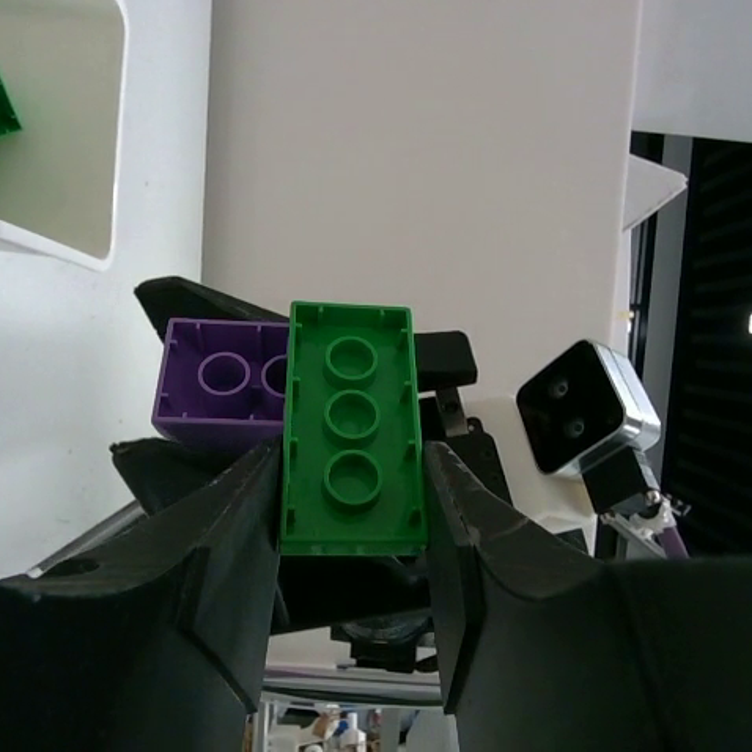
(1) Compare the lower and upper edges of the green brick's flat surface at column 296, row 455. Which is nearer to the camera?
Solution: lower
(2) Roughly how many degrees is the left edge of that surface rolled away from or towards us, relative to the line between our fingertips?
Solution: 8 degrees towards
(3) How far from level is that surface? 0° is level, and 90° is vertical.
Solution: 85 degrees
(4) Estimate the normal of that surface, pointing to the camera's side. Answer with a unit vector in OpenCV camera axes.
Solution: (0.11, -0.54, -0.83)
